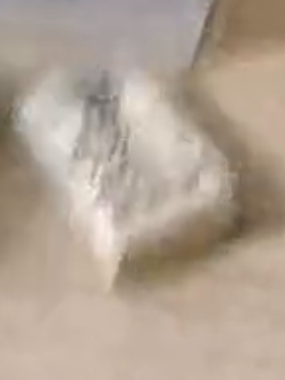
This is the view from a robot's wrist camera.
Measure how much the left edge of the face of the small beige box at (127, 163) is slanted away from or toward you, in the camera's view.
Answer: away by 9°
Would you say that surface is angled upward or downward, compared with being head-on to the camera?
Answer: up
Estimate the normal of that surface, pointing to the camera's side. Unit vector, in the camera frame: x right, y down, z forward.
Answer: [-0.12, -0.63, -0.77]
